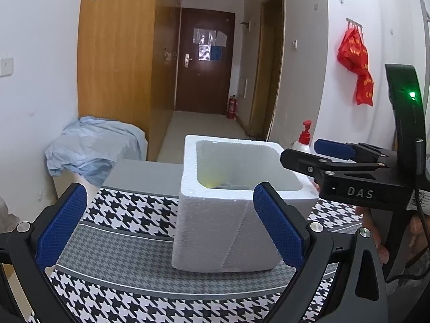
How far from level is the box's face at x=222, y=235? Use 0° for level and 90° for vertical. 90 deg.
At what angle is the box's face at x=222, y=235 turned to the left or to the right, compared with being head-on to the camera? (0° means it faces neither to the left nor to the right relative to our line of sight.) 10 deg right.
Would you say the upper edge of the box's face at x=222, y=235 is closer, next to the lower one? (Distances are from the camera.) Yes.
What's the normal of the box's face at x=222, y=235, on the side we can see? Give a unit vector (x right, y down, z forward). (0.10, 0.49, -0.87)
